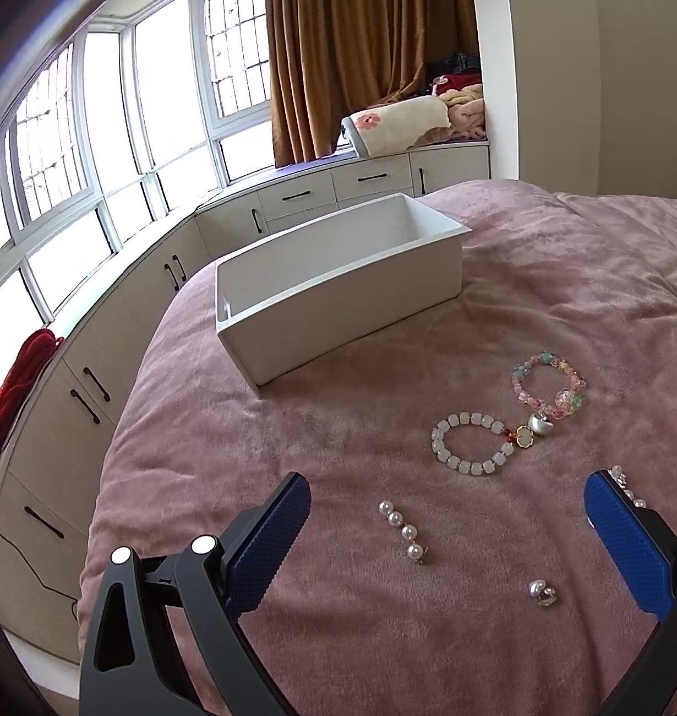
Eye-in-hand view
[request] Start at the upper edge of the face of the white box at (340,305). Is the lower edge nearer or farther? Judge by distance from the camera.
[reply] Farther.
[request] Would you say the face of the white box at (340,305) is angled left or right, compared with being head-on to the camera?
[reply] Right.
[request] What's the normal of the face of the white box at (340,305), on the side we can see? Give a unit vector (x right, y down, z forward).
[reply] [0.37, 0.66, -0.65]
